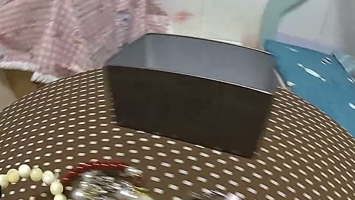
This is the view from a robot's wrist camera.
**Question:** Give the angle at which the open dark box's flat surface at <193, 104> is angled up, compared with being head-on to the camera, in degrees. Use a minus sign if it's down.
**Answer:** -33

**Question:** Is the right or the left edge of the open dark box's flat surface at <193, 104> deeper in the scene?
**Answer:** The left edge

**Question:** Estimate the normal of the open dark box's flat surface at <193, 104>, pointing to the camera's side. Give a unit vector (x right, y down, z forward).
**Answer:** (-0.31, 0.51, -0.80)

